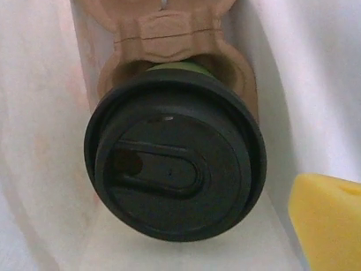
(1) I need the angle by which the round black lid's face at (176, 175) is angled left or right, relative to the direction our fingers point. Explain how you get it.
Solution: Normal (right, down, forward): x=0.01, y=0.40, z=-0.92
Fingers: x=-0.16, y=-0.61, z=0.77
Result: 10° left
